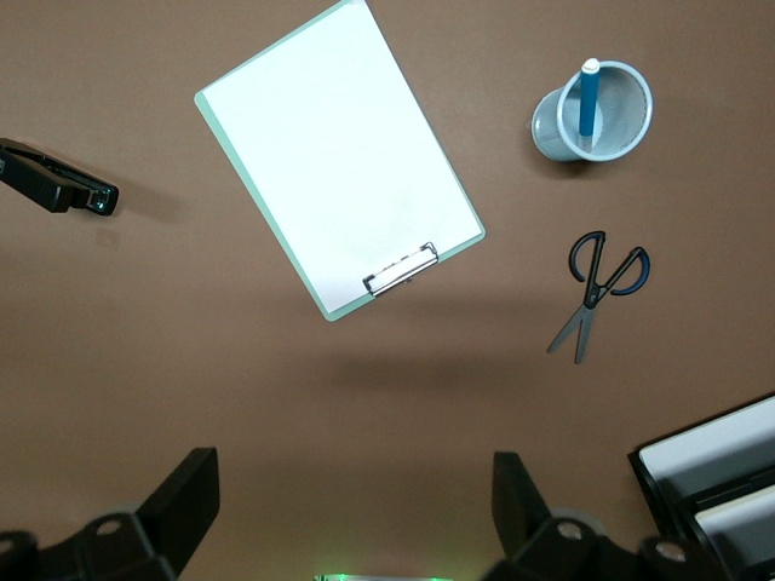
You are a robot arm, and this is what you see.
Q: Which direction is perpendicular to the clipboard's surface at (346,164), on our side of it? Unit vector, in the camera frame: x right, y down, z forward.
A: x=-0.04, y=0.18, z=-0.98
